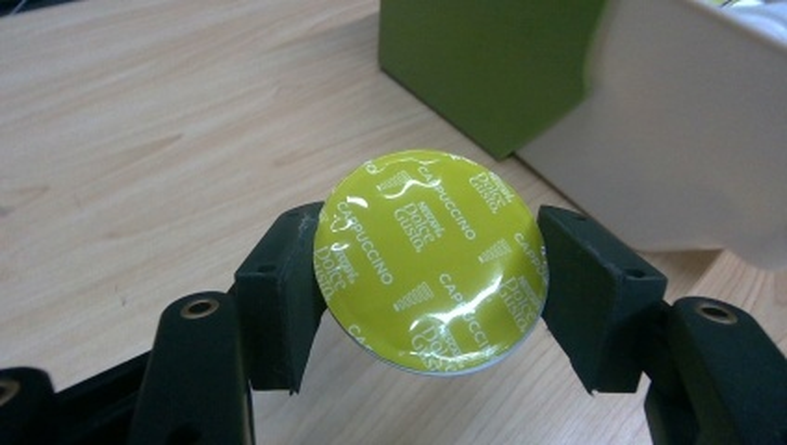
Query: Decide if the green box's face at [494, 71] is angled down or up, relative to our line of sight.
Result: Down
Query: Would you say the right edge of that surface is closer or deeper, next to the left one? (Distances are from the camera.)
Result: Closer
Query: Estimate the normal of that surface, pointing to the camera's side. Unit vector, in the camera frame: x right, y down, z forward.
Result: [-0.77, 0.48, -0.42]
